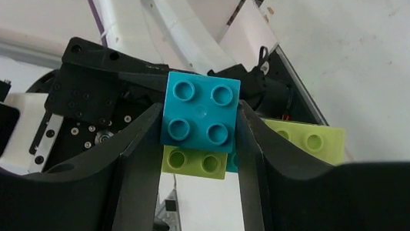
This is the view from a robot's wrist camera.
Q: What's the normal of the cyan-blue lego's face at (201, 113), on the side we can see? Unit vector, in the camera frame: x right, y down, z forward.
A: (0.05, -0.04, -1.00)
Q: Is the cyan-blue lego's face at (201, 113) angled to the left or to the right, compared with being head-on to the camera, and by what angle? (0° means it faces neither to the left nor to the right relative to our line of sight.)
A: 2 degrees right
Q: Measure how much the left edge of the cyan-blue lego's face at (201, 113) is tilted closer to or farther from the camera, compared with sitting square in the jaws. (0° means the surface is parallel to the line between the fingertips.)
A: 5 degrees closer
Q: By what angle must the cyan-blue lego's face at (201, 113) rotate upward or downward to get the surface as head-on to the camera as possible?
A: turn it 3 degrees down
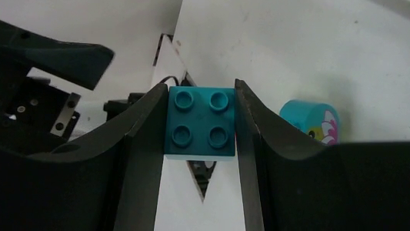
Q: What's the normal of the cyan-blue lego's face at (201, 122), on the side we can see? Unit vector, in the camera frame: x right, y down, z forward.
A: (0.03, -0.12, -0.99)
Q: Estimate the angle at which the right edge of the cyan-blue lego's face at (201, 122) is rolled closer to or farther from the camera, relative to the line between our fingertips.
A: 4 degrees farther
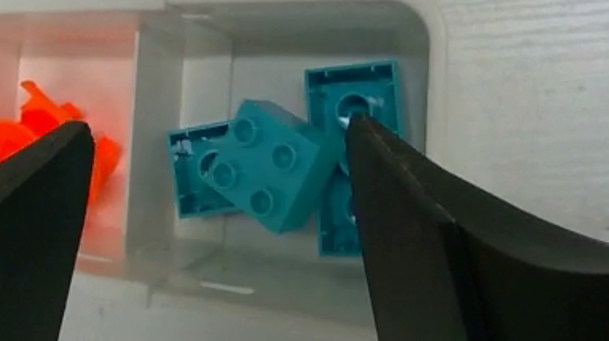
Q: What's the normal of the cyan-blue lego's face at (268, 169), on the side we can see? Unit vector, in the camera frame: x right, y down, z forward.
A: (-0.50, 0.03, -0.87)
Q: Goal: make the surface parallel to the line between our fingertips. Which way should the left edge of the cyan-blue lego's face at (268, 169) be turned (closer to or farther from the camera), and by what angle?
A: turn it 35 degrees closer to the camera
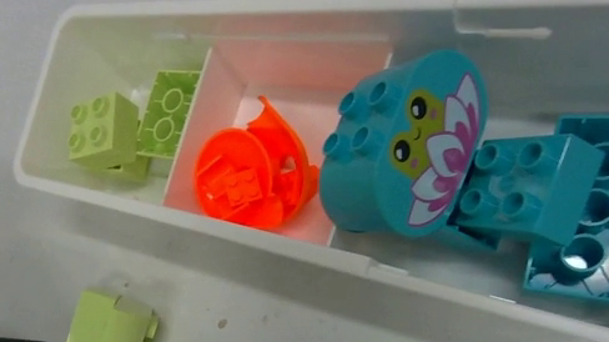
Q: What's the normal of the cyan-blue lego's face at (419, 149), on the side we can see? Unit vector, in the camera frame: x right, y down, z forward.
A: (0.53, -0.07, -0.85)
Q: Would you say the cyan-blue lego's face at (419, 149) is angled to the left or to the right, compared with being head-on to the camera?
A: right
